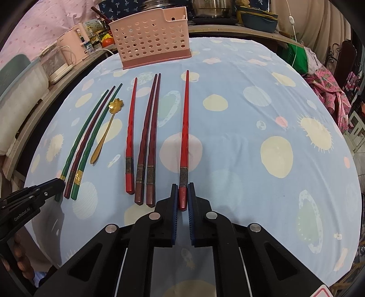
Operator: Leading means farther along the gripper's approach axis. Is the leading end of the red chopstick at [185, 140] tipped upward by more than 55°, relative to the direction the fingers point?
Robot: No
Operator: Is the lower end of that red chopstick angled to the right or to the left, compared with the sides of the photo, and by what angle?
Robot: Left by 2°
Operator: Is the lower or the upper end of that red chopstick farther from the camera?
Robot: Upper
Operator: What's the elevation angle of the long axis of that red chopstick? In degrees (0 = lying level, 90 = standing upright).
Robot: 1°
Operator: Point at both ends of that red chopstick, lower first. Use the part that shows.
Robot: [182, 211] and [187, 70]
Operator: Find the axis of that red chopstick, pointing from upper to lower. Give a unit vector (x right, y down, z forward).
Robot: x=-0.04, y=0.83, z=-0.55
